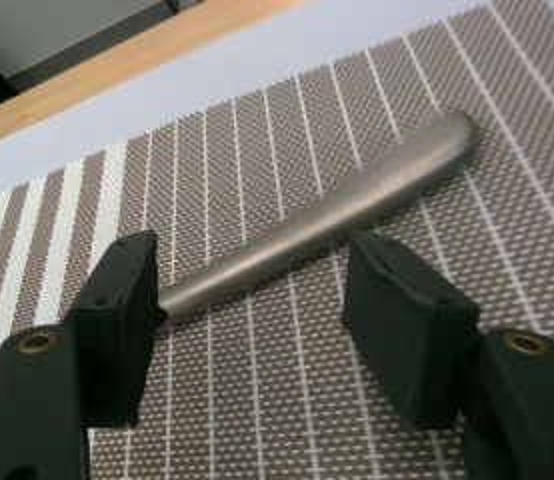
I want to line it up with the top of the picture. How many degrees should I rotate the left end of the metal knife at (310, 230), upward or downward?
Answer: turn it 30° up
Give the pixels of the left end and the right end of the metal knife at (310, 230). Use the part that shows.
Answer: (163, 314) and (480, 133)
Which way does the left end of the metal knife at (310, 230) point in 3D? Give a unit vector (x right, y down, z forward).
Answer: (-0.86, 0.50, 0.06)
